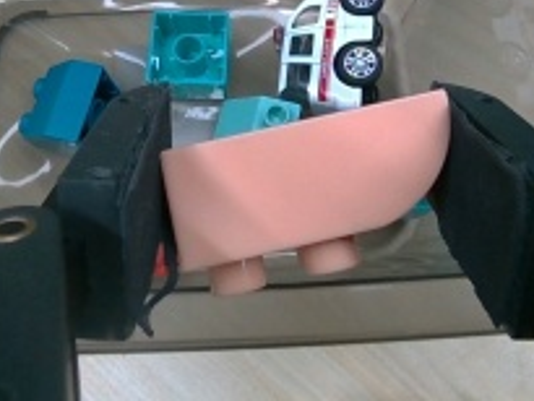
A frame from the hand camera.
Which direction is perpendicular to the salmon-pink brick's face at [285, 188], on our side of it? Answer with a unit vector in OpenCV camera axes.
x=0.14, y=0.19, z=-0.97

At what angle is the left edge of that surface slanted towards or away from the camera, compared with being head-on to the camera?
towards by 10°

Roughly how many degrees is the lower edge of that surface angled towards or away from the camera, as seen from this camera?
away by 10°

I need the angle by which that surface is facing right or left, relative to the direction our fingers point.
right by 6°

